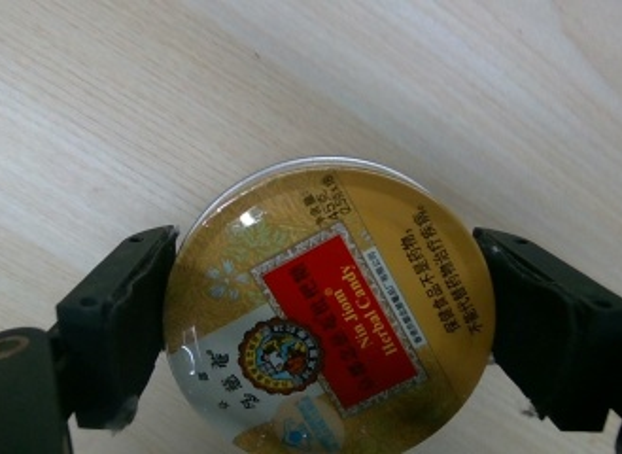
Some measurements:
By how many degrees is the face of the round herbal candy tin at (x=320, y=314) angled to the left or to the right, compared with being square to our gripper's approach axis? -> 0°
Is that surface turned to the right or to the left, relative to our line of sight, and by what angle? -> right by 6°
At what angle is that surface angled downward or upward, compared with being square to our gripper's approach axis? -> up by 5°
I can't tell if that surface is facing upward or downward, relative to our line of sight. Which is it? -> down
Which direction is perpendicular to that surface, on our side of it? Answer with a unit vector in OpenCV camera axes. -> (0.07, 0.20, -0.98)
